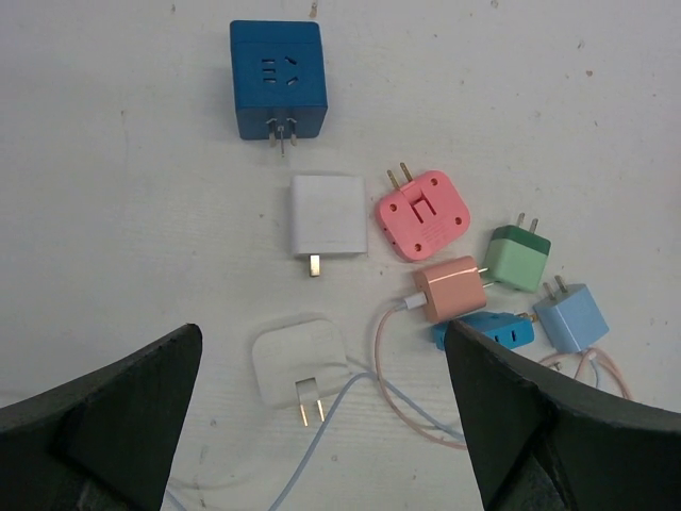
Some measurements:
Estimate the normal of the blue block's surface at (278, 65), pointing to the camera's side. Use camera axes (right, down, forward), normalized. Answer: [0.17, -0.05, -0.98]
